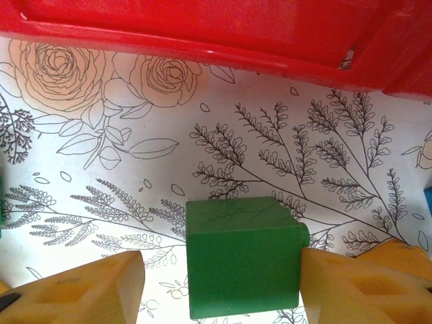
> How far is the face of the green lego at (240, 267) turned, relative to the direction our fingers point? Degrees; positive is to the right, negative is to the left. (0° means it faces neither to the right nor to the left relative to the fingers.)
4
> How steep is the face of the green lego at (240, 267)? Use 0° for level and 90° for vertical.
3°
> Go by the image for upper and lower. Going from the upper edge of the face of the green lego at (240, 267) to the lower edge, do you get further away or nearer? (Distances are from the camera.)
Further away
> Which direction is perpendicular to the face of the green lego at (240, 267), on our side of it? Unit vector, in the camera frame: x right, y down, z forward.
x=0.06, y=0.14, z=-0.99
